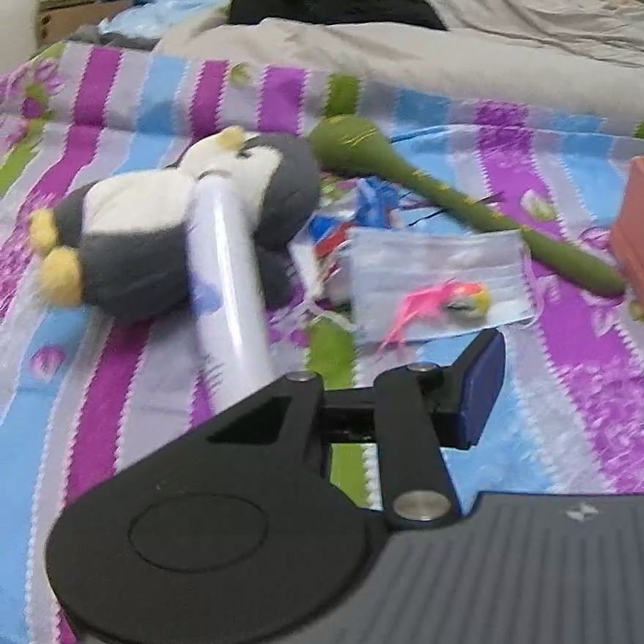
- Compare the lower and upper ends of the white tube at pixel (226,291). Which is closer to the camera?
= the lower end
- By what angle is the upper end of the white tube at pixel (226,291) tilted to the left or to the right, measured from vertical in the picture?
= to the left by 9°
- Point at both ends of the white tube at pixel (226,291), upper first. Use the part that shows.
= (214,172) and (249,408)
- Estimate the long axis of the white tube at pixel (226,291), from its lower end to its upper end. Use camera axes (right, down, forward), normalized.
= (-0.23, -0.89, 0.40)
